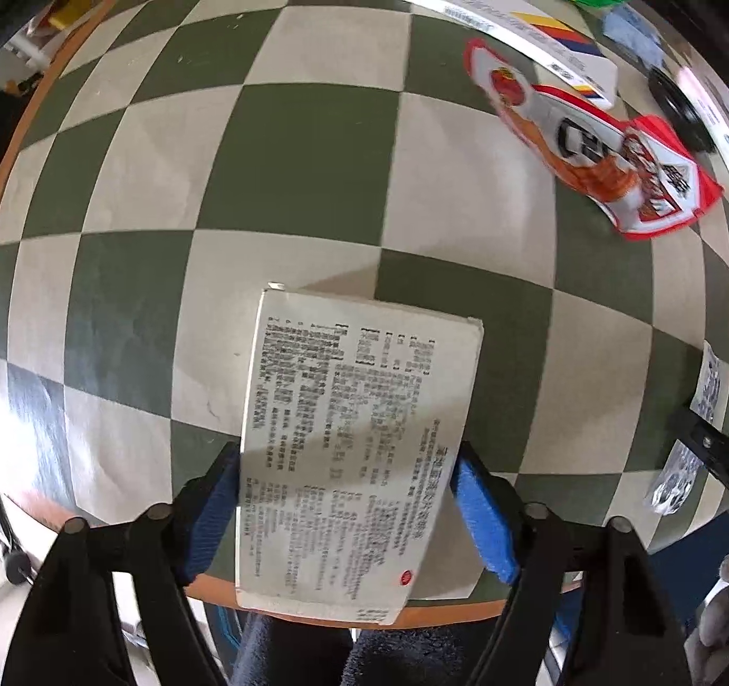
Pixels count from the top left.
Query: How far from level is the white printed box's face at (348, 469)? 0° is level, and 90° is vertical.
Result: 3°
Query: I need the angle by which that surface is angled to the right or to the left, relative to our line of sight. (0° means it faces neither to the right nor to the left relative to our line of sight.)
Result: 1° to the right
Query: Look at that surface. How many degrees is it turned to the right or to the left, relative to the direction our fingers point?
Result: 1° to the left
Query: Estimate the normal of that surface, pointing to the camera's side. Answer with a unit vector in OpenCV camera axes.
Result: x=0.06, y=0.03, z=-1.00
